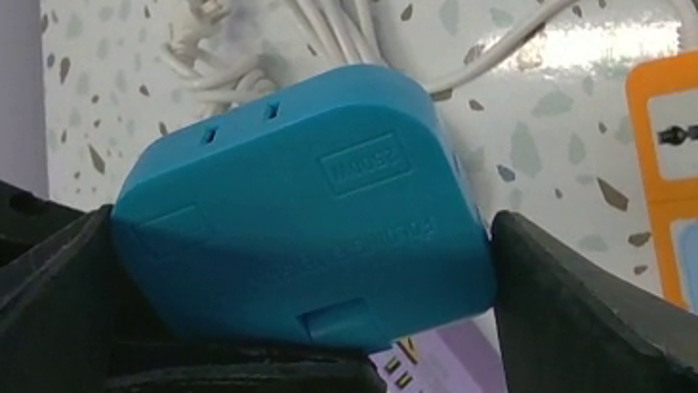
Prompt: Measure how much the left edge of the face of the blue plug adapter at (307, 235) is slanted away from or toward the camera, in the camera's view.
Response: 4° away from the camera

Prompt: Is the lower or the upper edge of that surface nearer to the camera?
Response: the upper edge

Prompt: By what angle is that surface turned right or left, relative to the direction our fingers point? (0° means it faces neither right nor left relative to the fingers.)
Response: 3° left

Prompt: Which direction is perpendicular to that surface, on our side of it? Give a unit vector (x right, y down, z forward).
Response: x=-0.01, y=0.52, z=-0.85

